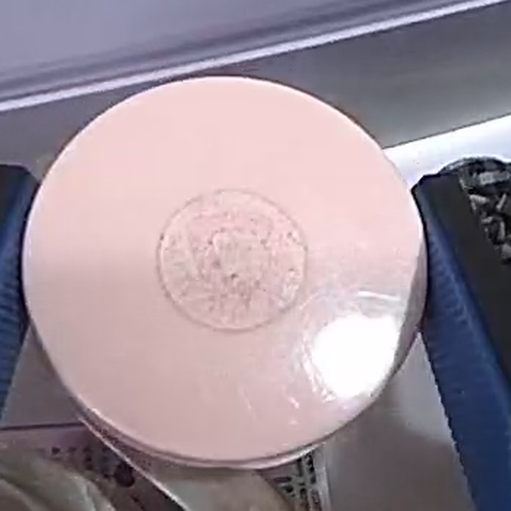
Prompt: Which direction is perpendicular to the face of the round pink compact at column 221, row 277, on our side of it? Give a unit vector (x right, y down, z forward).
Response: [0.08, -0.25, -0.96]

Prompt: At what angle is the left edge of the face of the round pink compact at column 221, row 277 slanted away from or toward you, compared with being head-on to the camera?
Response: 3° toward me

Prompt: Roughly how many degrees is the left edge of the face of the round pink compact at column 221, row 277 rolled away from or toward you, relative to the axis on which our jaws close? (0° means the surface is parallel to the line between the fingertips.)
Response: 2° toward me

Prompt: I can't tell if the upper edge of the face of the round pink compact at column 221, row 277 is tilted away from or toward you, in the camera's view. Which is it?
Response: away from me

